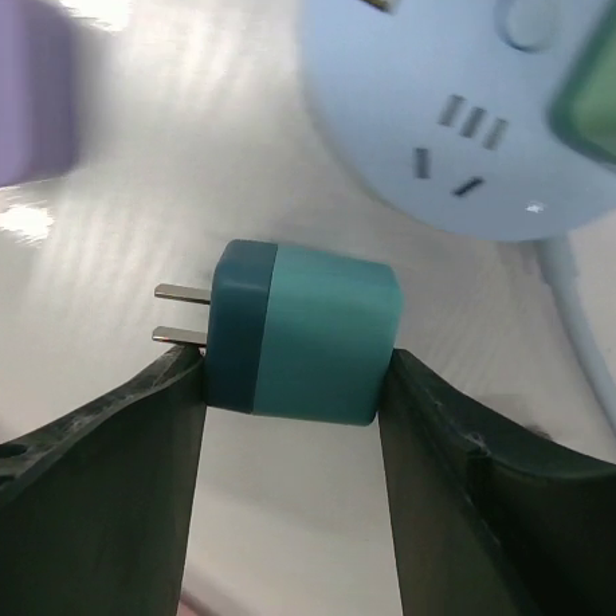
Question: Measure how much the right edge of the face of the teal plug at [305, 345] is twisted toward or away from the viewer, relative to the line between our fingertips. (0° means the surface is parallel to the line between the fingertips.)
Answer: Away by 2°.

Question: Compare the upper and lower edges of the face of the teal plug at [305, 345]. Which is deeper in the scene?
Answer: Lower.

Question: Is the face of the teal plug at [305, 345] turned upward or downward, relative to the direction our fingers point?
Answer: Up.

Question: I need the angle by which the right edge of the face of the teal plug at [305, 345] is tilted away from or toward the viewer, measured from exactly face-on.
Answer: Away by 2°.

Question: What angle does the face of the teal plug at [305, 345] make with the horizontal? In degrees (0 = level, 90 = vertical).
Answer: 3°.

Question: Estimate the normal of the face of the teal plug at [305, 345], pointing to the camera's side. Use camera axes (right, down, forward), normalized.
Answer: [0.04, 0.38, -0.92]

